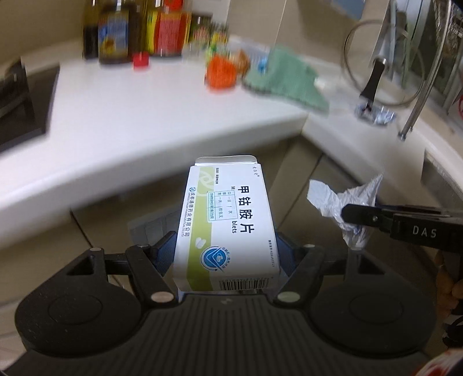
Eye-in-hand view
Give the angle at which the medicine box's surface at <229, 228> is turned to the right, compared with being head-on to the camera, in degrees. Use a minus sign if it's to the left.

-1

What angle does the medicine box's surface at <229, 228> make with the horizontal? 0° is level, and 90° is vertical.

12 degrees.

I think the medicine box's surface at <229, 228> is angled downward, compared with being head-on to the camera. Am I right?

No.

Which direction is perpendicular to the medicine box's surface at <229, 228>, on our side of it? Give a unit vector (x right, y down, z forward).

x=-0.01, y=-0.74, z=-0.67

